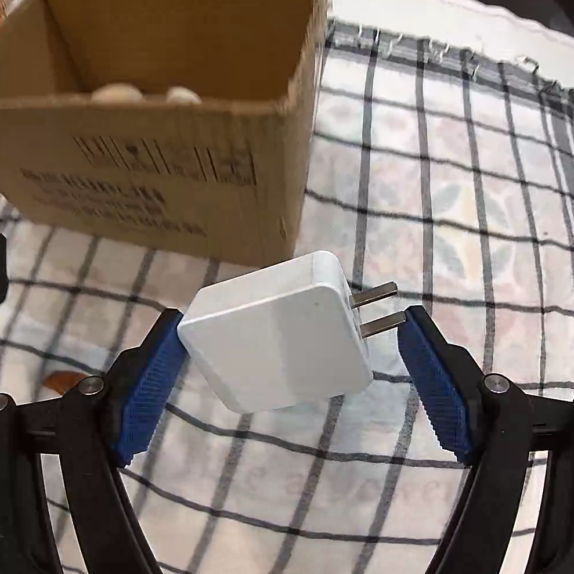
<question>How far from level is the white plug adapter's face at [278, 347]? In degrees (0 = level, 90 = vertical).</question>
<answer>45°</answer>
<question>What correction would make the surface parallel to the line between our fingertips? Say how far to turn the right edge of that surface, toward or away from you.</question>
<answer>turn it away from me by 3°</answer>
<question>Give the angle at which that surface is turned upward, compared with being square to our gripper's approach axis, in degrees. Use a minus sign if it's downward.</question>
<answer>-2</answer>
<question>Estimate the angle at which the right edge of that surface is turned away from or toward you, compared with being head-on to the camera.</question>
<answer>toward by 6°</answer>
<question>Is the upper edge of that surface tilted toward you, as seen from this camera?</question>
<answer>yep</answer>
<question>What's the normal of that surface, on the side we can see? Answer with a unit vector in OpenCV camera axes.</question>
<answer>(-0.07, 0.47, -0.88)</answer>
